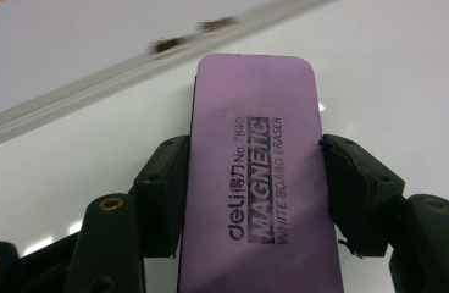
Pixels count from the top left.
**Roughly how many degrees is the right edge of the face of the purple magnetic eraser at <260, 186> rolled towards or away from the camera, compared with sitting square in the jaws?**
2° away from the camera.

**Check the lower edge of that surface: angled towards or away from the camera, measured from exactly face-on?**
Towards the camera.

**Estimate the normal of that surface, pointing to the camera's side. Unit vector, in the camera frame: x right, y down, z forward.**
[0.02, -0.40, -0.92]

